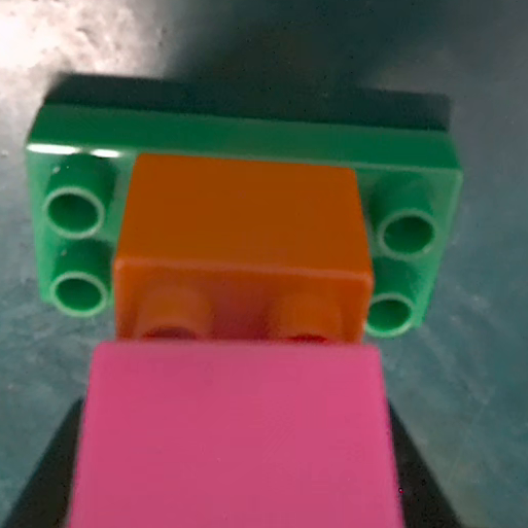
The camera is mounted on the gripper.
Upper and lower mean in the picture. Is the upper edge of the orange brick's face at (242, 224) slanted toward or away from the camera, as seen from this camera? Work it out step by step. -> Normal (right, down, forward): x=0.13, y=-0.69, z=-0.71
Result: Away.
